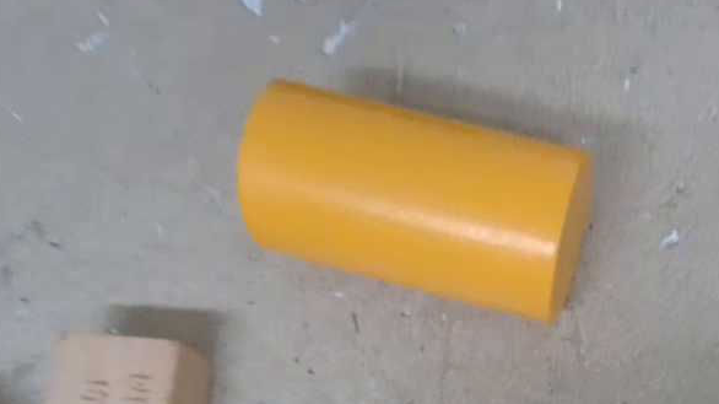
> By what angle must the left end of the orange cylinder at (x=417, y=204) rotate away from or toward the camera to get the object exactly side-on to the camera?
Turn it 20° toward the camera.
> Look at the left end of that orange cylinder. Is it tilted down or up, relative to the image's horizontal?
Up.
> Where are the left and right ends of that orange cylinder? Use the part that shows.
(x=238, y=155) and (x=582, y=250)
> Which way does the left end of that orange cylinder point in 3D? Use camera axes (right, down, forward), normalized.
(-0.90, -0.20, 0.39)
